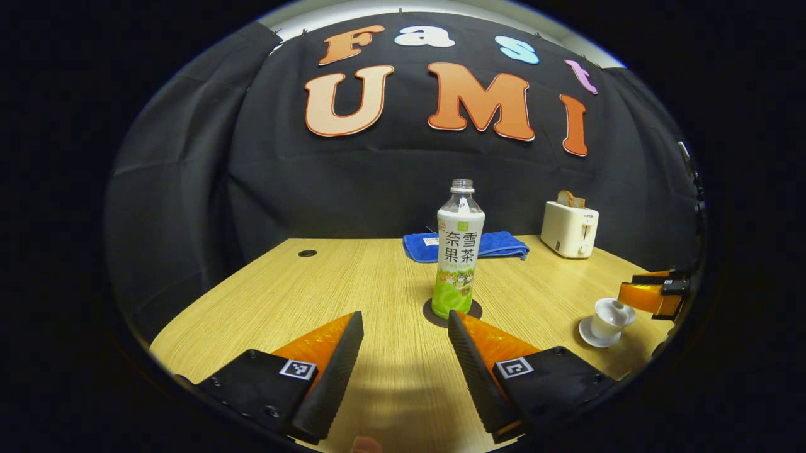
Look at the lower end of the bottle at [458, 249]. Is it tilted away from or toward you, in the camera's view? away
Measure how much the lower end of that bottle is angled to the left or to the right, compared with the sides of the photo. left by 7°
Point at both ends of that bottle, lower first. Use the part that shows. [446, 319] and [463, 179]
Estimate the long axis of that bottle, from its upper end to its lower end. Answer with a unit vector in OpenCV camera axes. (-0.02, 0.98, 0.19)
